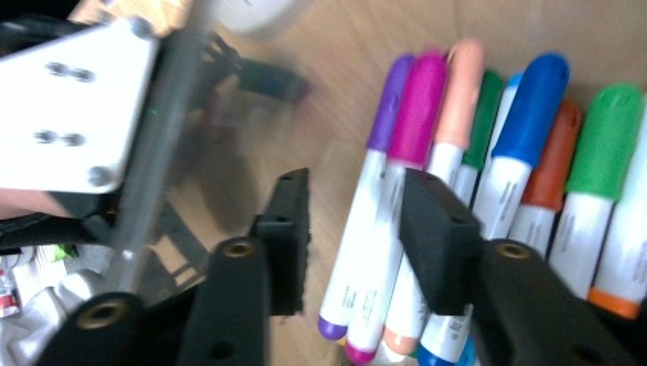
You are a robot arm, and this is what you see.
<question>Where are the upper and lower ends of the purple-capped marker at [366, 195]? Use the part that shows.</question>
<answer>[403, 53] and [328, 339]</answer>
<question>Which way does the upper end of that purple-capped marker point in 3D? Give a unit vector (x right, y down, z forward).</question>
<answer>x=0.25, y=-0.97, z=0.00</answer>
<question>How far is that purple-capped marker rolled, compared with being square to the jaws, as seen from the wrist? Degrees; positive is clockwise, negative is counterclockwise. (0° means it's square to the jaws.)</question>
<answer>15</answer>
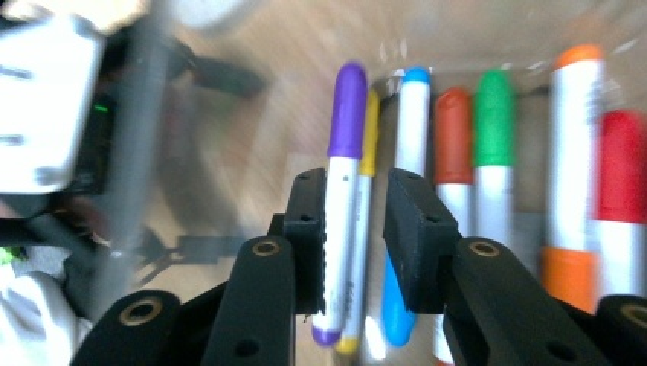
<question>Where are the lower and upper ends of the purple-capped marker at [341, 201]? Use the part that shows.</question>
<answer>[332, 346] and [350, 62]</answer>
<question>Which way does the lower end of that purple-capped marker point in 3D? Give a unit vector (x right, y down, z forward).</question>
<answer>x=-0.07, y=1.00, z=-0.04</answer>
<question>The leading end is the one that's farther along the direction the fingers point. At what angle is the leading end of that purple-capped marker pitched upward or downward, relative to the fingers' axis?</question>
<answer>70° upward</answer>
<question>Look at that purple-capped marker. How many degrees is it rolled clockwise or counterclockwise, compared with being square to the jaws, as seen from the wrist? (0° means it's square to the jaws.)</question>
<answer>4° clockwise</answer>
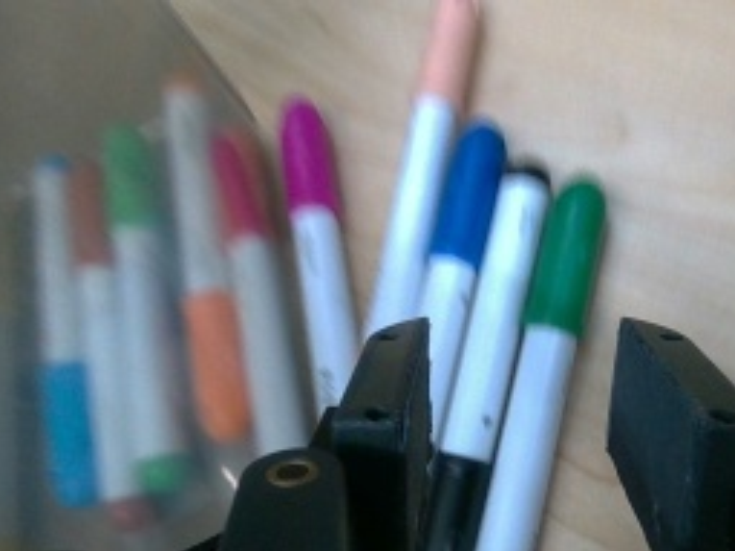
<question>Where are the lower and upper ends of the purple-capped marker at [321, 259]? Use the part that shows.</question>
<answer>[340, 410] and [300, 96]</answer>
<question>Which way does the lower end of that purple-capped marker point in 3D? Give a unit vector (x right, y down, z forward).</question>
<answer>x=0.13, y=0.91, z=-0.40</answer>
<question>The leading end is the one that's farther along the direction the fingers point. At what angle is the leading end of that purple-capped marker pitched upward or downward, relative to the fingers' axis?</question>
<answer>56° upward</answer>
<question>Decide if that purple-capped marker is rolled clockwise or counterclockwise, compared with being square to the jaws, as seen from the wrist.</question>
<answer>counterclockwise</answer>
